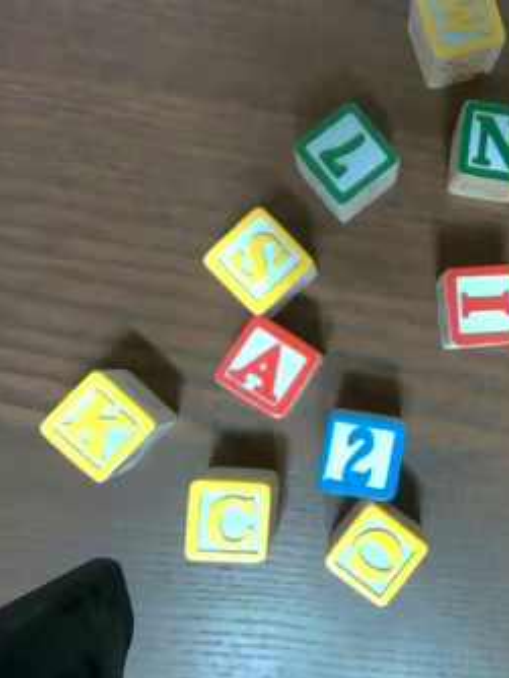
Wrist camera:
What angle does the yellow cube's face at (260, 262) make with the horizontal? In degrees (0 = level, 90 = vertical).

1°

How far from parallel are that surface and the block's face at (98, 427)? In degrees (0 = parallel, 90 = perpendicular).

1°

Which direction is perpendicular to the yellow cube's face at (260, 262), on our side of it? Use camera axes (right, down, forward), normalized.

(-0.14, -0.03, -0.99)

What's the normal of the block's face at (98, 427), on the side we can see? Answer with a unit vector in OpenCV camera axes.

(-0.15, -0.04, -0.99)

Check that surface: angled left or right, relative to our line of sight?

left

